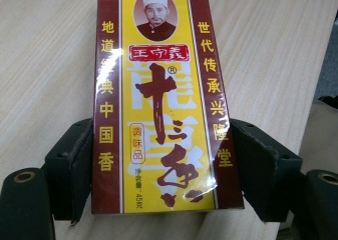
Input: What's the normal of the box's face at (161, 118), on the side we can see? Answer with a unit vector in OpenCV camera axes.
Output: (0.14, -0.30, -0.94)
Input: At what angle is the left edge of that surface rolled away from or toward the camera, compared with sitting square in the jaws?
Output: 1° toward.
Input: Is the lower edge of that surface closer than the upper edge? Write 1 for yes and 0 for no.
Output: 1
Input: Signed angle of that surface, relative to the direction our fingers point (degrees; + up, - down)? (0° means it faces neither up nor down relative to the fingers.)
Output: 35
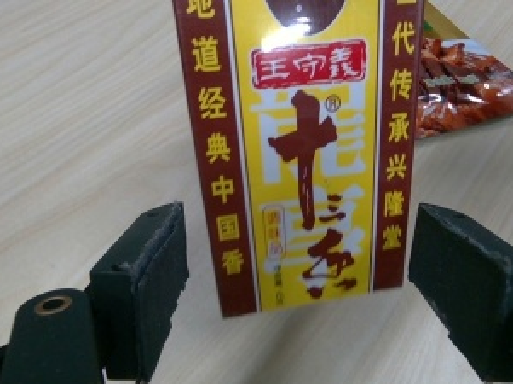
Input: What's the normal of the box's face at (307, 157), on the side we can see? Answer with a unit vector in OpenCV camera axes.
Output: (0.09, 0.27, -0.96)
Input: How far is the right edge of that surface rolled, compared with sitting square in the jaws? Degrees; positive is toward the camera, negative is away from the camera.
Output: -7
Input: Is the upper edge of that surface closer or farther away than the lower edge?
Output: Closer.
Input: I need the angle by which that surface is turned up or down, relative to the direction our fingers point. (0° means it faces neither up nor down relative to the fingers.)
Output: 0°.
